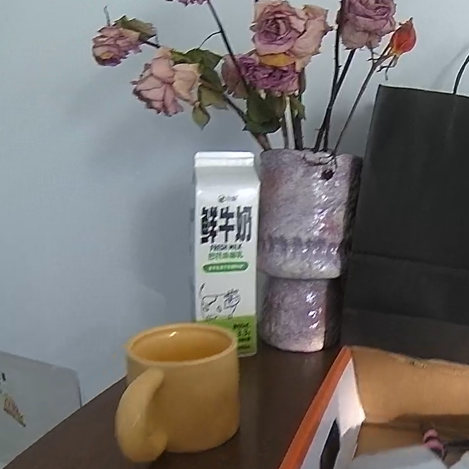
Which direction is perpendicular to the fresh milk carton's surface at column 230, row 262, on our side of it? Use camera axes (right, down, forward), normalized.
[0.20, 0.10, -0.97]
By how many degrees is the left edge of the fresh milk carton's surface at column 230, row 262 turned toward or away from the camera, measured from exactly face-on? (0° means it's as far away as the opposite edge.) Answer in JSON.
{"direction": "toward", "degrees": 11}
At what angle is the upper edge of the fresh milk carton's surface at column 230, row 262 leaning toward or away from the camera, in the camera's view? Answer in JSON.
{"direction": "toward", "degrees": 9}
